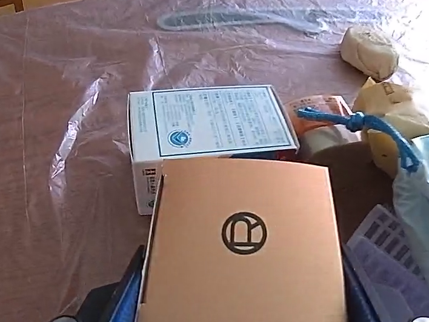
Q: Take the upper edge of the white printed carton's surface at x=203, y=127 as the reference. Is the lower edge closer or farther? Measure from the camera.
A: closer
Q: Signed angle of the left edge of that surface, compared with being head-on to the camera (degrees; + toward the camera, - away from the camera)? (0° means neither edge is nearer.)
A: 7
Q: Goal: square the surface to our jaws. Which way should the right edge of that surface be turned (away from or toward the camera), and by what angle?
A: turn it 9° toward the camera
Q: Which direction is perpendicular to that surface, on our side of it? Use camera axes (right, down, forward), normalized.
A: (0.10, -0.61, -0.78)
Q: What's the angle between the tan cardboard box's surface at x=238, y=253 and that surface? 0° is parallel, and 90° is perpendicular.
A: 8°
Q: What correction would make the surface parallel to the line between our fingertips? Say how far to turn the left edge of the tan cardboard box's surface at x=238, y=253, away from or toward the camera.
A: 0°
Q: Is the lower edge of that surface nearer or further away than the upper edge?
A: nearer
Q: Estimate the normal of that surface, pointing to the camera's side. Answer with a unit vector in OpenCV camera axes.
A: (-0.04, -0.65, -0.76)
